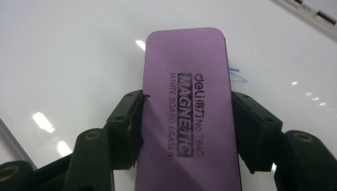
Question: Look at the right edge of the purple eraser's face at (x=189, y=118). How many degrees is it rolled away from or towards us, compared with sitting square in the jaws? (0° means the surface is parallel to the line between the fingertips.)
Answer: towards by 7 degrees

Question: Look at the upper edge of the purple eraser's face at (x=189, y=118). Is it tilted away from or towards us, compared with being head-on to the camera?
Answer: away

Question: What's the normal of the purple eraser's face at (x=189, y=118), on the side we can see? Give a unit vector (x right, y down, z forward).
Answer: [-0.11, -0.30, -0.95]

